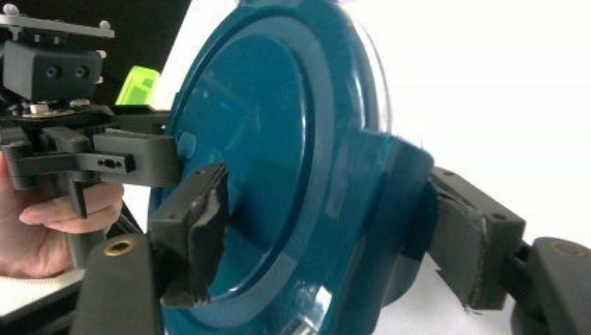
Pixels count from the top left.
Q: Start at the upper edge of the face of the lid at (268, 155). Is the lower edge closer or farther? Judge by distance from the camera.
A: Closer
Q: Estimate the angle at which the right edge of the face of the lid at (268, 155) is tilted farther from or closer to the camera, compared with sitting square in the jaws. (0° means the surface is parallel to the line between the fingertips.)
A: Closer by 46°
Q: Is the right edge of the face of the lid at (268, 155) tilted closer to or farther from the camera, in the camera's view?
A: Closer
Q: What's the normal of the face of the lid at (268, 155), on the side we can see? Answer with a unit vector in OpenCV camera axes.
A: x=-0.72, y=-0.20, z=-0.66
